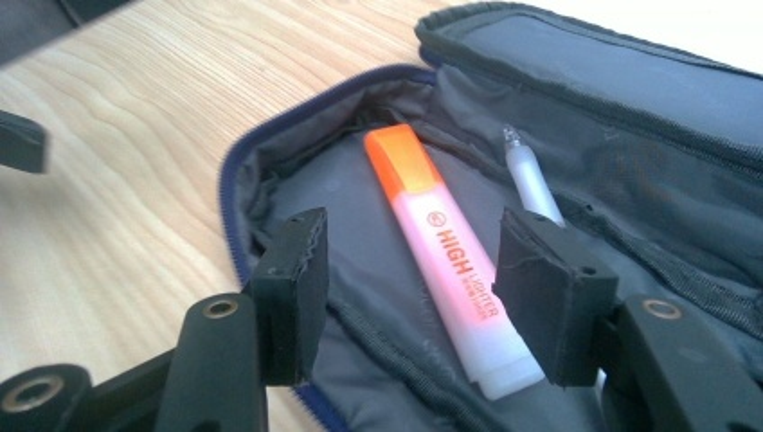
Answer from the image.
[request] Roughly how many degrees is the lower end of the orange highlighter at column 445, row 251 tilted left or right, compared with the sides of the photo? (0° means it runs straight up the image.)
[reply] Right by 25 degrees
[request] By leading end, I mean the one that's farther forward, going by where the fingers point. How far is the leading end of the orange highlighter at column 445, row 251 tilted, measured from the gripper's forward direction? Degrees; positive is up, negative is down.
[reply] 37
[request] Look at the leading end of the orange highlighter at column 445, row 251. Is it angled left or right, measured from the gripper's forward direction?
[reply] Left
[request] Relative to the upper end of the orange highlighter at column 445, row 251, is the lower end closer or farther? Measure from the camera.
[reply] Closer
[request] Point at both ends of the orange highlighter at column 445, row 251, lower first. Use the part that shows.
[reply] column 510, row 393 and column 385, row 124
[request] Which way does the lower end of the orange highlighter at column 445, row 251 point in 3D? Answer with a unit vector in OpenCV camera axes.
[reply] x=0.30, y=0.78, z=-0.56
